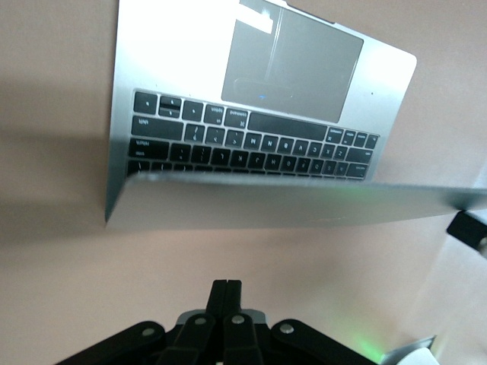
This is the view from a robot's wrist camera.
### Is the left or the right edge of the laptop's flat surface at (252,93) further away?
right

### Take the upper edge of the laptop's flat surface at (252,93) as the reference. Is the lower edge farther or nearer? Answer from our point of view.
farther

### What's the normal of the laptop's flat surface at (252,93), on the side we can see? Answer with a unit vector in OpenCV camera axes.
(0.40, 0.38, -0.83)

